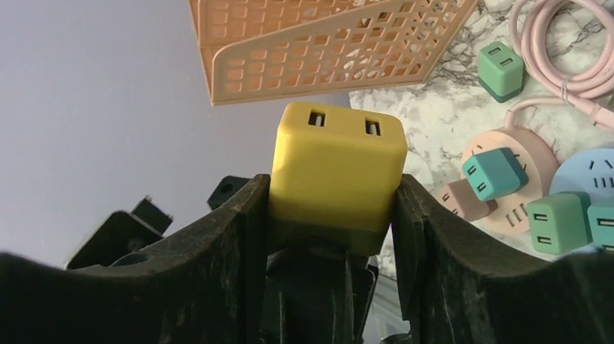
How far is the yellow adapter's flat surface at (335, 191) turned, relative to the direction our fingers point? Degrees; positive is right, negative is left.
-1
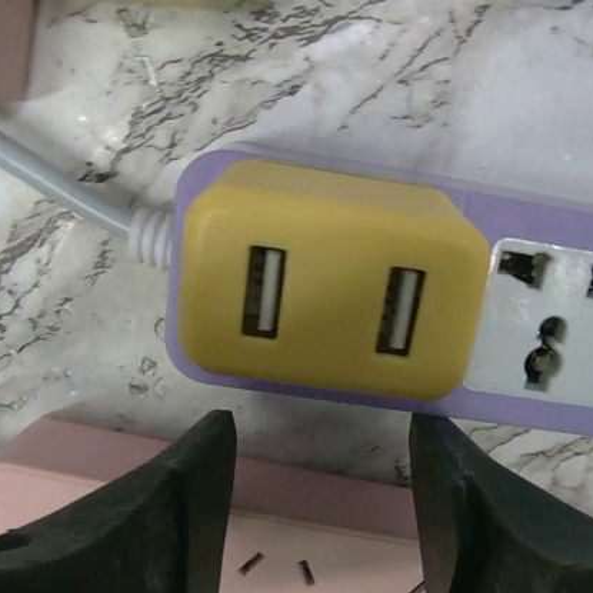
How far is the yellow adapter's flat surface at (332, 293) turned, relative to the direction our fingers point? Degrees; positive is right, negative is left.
4
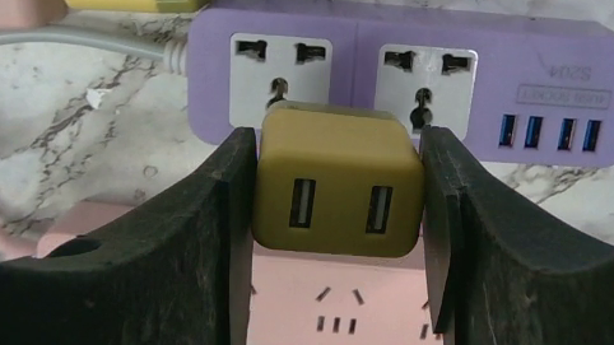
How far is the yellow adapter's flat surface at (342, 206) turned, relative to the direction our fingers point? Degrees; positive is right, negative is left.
3
